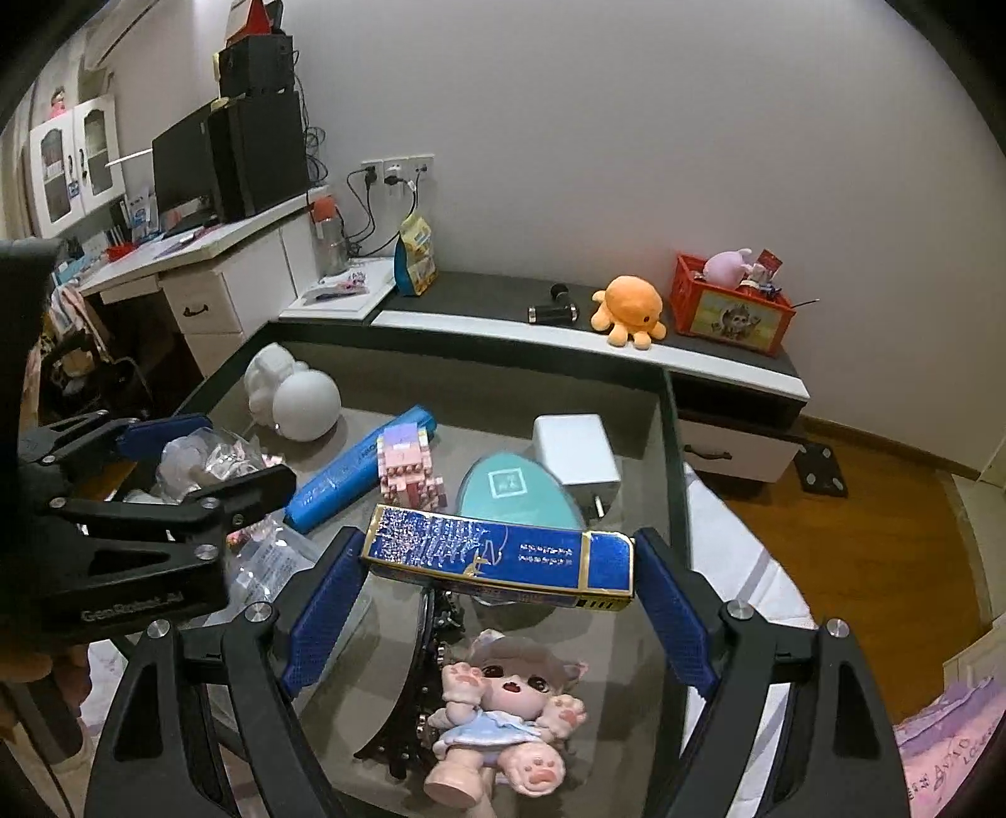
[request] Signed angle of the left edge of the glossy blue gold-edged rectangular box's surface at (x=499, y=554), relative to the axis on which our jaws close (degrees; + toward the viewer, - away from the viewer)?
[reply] -4
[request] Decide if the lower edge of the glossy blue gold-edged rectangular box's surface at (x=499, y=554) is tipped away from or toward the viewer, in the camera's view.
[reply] Toward the viewer
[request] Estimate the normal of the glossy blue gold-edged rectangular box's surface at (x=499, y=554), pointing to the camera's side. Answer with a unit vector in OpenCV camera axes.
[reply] x=-0.04, y=-0.67, z=-0.74
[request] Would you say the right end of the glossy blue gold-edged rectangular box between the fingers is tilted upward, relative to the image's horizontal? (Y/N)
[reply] N
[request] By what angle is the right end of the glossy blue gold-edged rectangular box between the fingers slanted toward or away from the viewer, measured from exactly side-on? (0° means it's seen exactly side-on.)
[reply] 7° toward the viewer
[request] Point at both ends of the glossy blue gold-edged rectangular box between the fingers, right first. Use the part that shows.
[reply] (x=635, y=578) and (x=366, y=534)
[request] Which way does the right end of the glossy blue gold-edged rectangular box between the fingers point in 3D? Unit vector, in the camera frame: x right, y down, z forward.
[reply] x=0.98, y=0.11, z=-0.15
